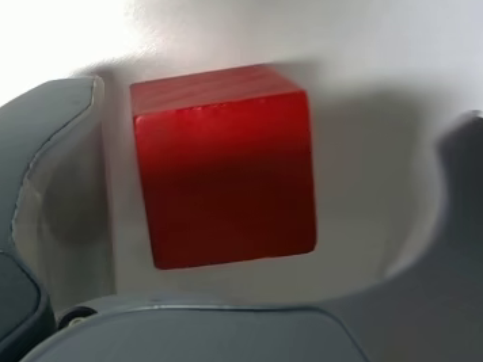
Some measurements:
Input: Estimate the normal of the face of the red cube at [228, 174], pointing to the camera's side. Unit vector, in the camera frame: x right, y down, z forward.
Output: (0.19, 0.36, -0.91)
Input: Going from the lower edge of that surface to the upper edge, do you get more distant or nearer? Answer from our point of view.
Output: nearer
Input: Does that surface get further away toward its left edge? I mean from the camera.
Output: no
